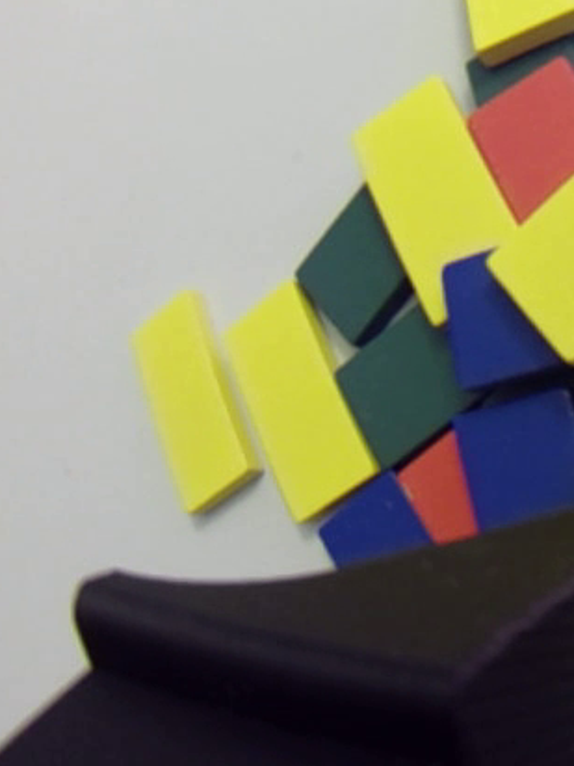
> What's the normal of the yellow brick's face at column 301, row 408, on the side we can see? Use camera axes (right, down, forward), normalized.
x=-0.60, y=-0.10, z=-0.79
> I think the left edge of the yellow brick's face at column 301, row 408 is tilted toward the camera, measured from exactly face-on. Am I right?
nope
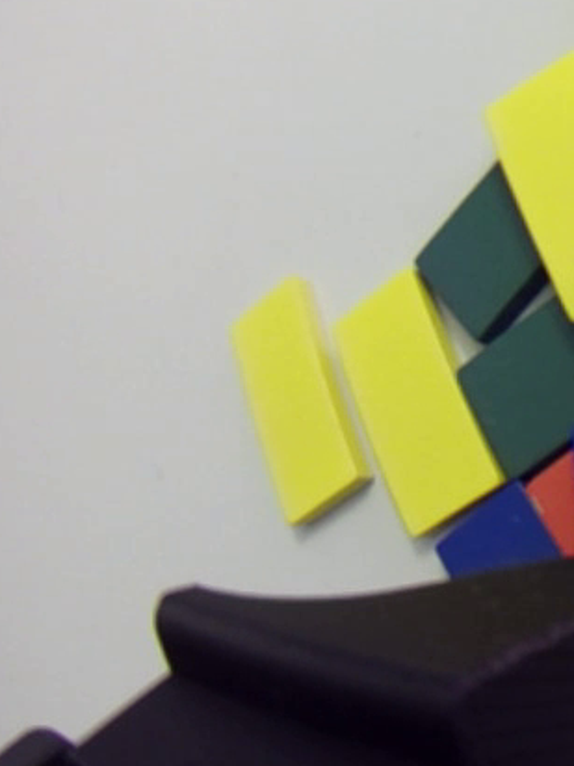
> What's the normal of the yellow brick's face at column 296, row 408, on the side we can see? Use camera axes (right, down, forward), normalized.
x=-0.65, y=-0.10, z=-0.75
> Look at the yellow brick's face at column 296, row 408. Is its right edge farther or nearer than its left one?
nearer
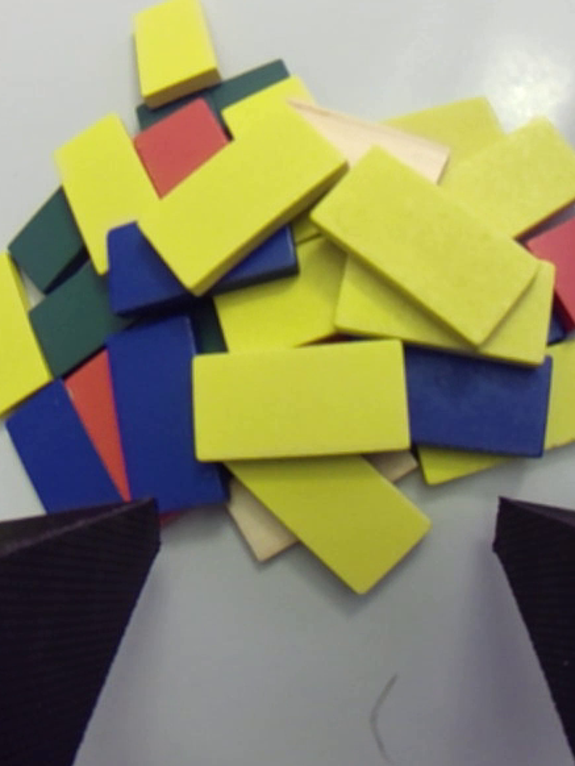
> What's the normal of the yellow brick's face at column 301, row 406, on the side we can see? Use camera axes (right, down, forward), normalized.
x=-0.20, y=-0.14, z=-0.97
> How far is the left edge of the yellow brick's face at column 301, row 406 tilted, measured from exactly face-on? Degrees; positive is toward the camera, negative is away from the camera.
-10
